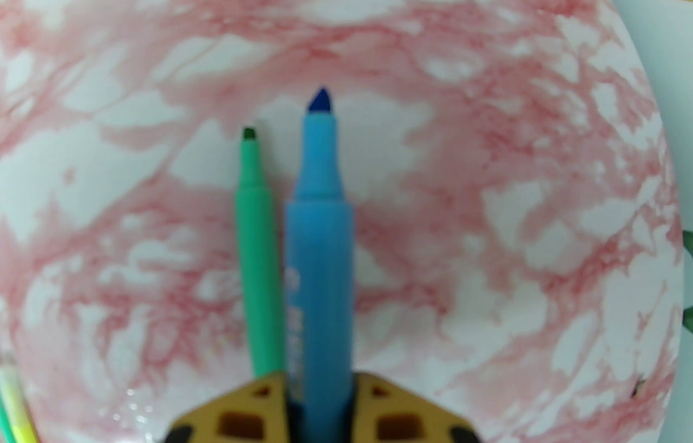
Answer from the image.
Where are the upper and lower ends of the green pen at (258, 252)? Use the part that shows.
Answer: (251, 127) and (271, 376)
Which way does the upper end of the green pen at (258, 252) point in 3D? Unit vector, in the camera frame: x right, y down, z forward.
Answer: [-0.10, -0.99, 0.11]
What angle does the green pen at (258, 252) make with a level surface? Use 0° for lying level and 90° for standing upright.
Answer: 2 degrees
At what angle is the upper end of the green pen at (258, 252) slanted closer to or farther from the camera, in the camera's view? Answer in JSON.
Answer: {"direction": "farther", "degrees": 3}
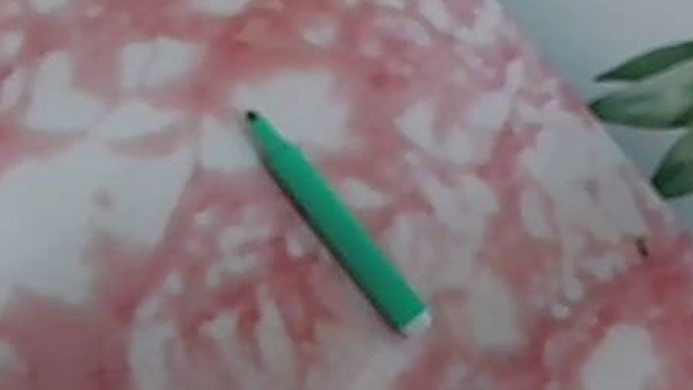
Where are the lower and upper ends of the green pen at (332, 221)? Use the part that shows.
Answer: (419, 328) and (247, 113)
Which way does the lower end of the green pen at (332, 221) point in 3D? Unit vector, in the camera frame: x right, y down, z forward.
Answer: [0.63, 0.77, -0.15]
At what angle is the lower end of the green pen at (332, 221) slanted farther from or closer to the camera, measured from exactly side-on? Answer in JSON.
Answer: {"direction": "closer", "degrees": 8}
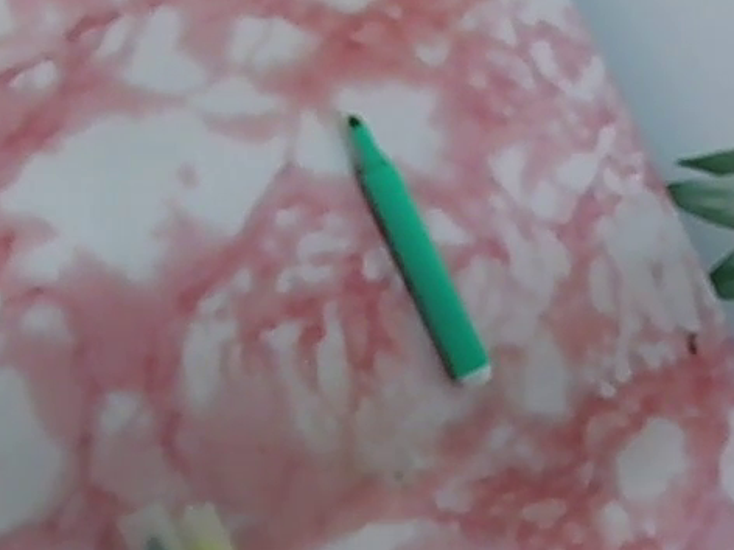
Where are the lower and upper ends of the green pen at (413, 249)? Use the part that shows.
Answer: (477, 382) and (351, 116)
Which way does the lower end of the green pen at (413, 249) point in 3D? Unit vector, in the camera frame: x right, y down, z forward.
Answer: [0.43, 0.90, -0.06]
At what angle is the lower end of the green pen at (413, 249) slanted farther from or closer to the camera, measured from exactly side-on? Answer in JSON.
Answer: {"direction": "closer", "degrees": 4}
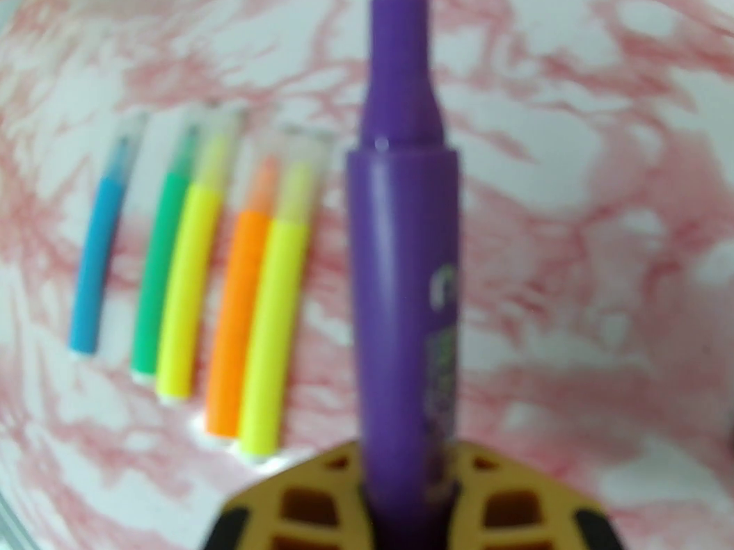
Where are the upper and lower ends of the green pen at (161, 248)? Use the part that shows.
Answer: (196, 116) and (141, 382)
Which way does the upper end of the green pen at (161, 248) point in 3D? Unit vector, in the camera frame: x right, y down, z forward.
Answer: [0.15, -0.98, 0.13]
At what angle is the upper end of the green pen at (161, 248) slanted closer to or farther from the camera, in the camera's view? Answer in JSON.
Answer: {"direction": "farther", "degrees": 6}
